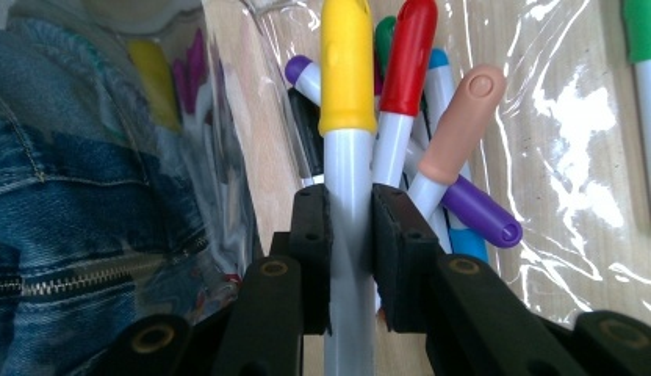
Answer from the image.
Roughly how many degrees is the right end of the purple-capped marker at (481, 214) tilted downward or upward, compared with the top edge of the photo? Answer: 38° down
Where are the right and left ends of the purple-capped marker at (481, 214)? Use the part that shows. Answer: (518, 242) and (448, 188)
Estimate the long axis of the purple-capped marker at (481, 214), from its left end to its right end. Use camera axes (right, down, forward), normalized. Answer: (0.79, 0.61, 0.02)
